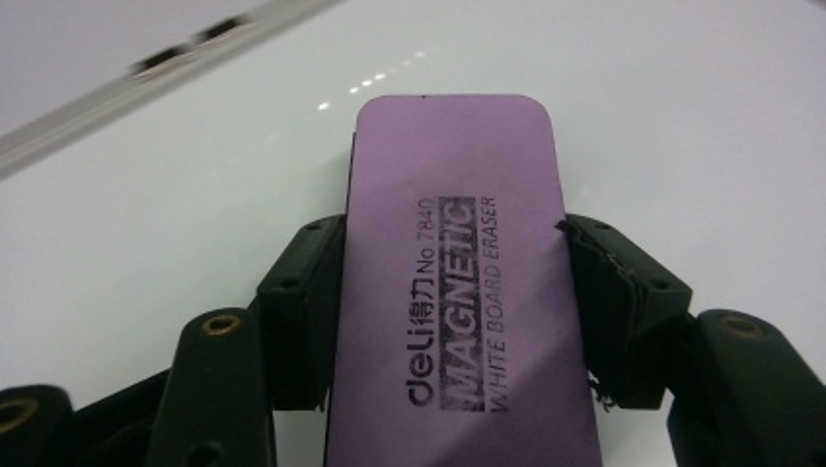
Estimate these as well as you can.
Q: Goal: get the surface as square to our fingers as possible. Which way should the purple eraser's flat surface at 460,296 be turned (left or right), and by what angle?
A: 0°
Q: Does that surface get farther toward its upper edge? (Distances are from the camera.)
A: Yes
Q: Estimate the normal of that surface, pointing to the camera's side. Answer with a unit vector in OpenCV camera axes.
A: (0.00, -0.42, -0.91)
